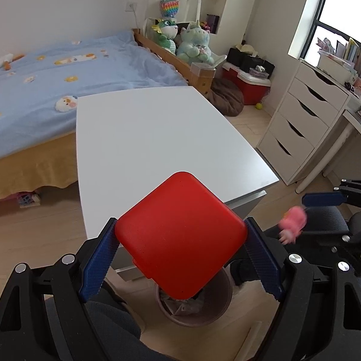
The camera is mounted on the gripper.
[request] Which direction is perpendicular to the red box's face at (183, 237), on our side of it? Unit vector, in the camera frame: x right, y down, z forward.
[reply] (0.04, -0.45, -0.89)
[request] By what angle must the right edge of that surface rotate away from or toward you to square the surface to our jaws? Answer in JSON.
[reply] {"turn": "toward", "degrees": 2}
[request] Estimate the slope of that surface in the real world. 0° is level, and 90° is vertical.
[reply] 13 degrees
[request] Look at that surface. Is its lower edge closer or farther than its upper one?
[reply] Closer
